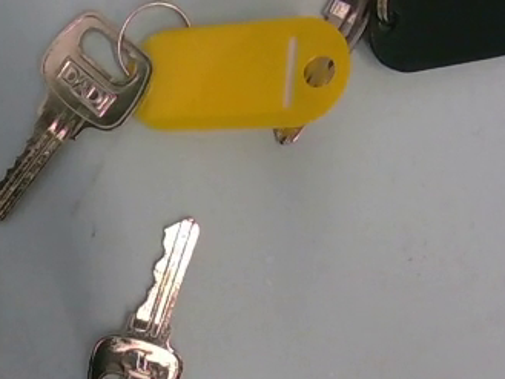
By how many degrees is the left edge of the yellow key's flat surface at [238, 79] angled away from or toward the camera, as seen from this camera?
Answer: Away by 4°.
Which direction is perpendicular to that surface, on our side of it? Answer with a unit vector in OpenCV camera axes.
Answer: (-0.04, -0.06, -1.00)
